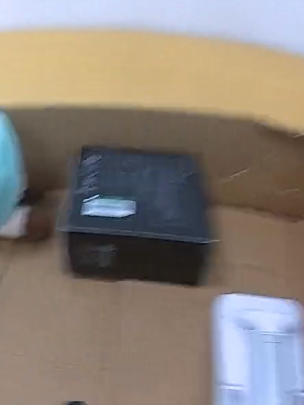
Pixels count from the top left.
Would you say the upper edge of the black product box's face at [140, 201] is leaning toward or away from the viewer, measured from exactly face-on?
Away.

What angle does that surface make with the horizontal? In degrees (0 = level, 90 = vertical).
1 degree.

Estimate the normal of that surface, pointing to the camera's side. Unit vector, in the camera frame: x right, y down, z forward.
x=0.11, y=-0.76, z=-0.64

